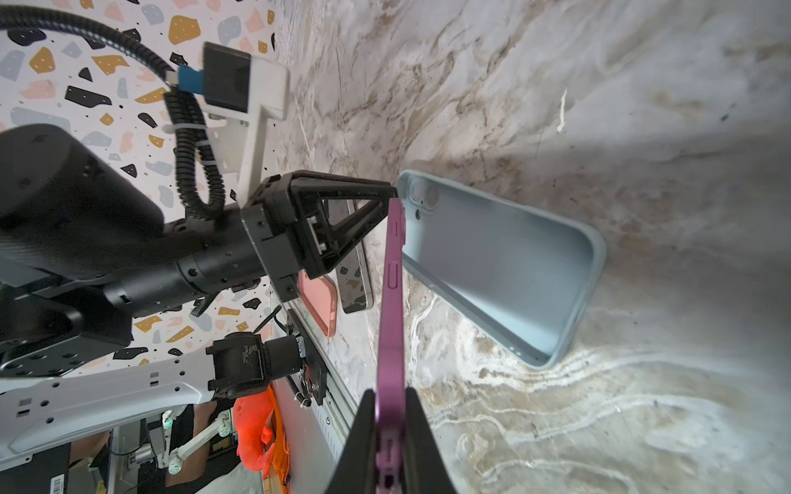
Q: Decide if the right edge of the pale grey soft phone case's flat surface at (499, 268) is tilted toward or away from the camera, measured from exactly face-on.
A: Toward.
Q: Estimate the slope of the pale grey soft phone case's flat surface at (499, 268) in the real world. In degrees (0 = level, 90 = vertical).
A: 0 degrees.
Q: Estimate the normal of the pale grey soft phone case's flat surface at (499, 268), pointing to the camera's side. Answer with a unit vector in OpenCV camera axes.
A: x=-0.82, y=0.06, z=-0.58
